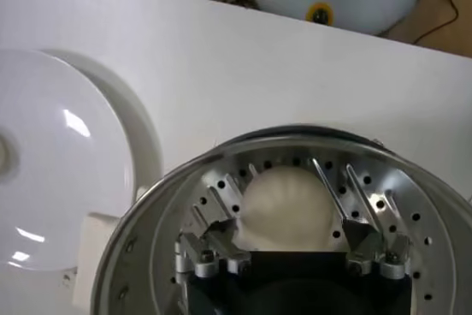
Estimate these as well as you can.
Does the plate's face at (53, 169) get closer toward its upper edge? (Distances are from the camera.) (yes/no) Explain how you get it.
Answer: Normal (right, down, forward): (-0.22, 0.17, -0.96)
Result: Yes
